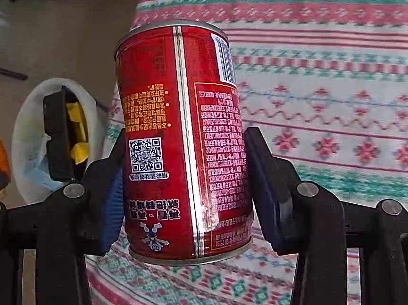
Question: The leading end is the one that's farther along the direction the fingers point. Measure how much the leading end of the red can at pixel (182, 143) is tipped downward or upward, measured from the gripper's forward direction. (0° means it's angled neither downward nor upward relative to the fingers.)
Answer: Upward by 57 degrees.

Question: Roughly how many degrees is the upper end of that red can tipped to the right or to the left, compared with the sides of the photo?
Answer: To the left by 4 degrees.

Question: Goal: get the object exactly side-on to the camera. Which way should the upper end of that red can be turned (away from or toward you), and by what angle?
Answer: Turn it toward me by 2 degrees.

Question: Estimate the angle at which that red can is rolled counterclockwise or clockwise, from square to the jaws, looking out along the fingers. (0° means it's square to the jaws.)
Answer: Counterclockwise by 6 degrees.

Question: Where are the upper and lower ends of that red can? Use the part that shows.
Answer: (173, 21) and (192, 264)

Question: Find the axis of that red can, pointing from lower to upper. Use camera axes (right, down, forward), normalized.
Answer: (-0.09, -1.00, 0.00)

